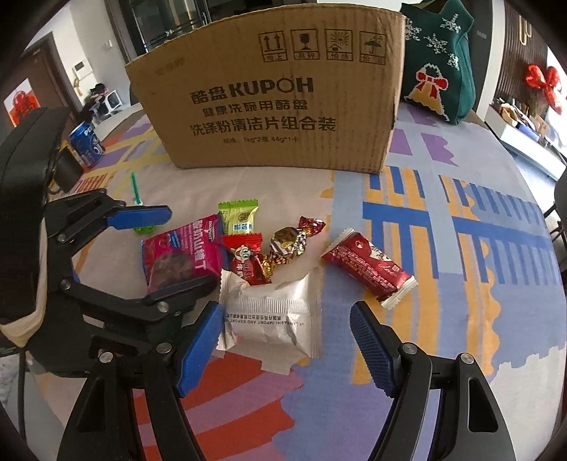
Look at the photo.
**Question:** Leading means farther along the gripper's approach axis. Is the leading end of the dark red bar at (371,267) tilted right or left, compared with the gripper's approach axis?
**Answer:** left

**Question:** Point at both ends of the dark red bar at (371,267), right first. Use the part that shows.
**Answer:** (404,298) and (336,237)

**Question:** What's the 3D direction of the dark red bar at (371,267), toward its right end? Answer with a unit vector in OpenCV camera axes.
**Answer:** (0.64, 0.59, -0.50)

